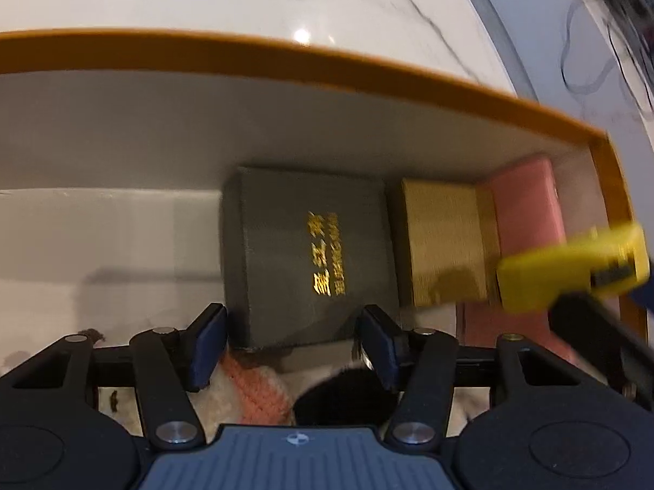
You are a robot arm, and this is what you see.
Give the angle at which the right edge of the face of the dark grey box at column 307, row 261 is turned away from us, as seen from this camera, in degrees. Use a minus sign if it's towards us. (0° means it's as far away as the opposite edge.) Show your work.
Normal (right, down, forward): [0.43, -0.23, -0.87]
Result: 23
